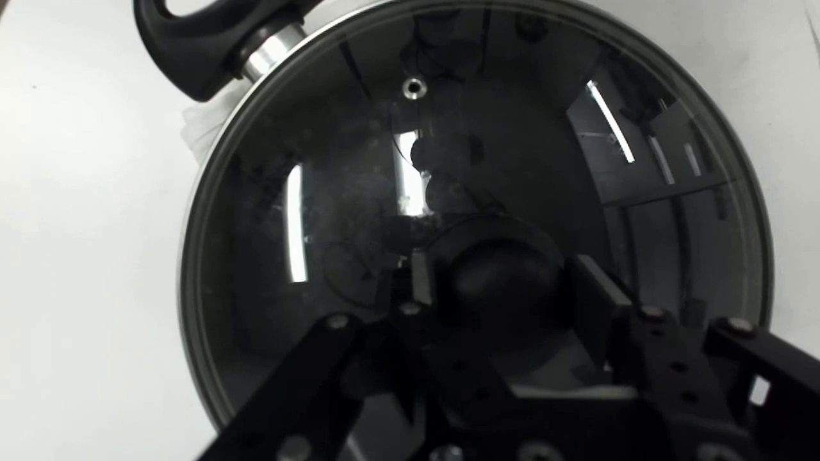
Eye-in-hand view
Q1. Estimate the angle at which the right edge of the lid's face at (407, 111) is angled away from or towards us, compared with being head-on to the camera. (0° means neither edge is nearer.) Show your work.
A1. Normal (right, down, forward): (0.04, 0.11, -0.99)
Result: Away from us by 2 deg

